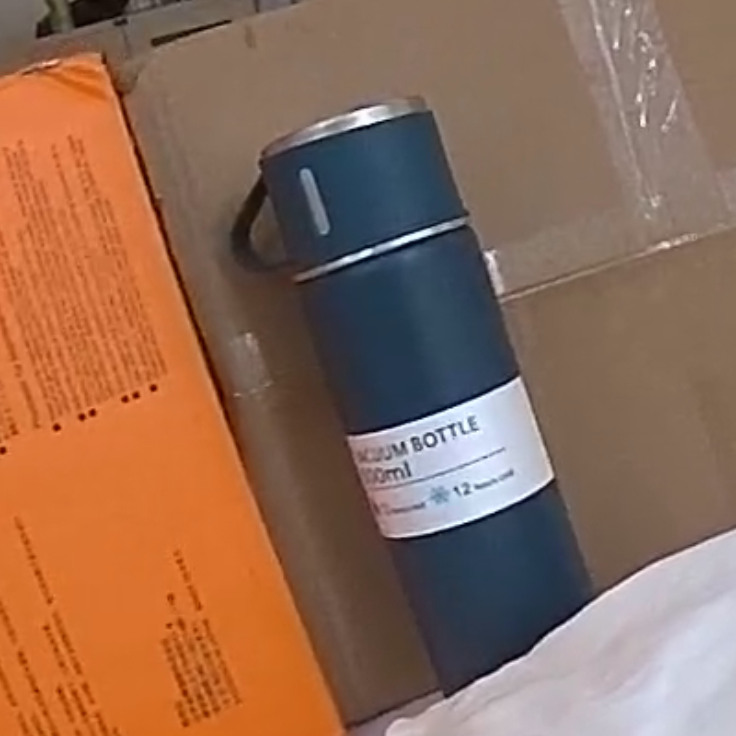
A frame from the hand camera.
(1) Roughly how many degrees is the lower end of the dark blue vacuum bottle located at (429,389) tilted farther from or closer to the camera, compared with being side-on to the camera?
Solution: 5° farther
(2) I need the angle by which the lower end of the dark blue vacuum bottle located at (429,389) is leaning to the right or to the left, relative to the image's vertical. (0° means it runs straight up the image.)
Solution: 20° right
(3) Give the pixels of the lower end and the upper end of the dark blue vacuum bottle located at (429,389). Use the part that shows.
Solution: (529,662) and (334,116)
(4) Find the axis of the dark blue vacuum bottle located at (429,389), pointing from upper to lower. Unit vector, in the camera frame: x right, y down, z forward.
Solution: [0.35, 0.94, 0.06]
